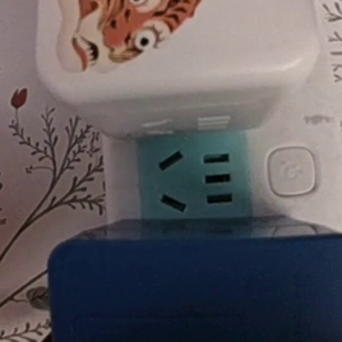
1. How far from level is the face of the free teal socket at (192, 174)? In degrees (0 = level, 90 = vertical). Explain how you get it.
Normal (right, down, forward): [-0.06, -0.05, -1.00]
Up: [-0.07, -0.05, -1.00]
Result: 1 degree
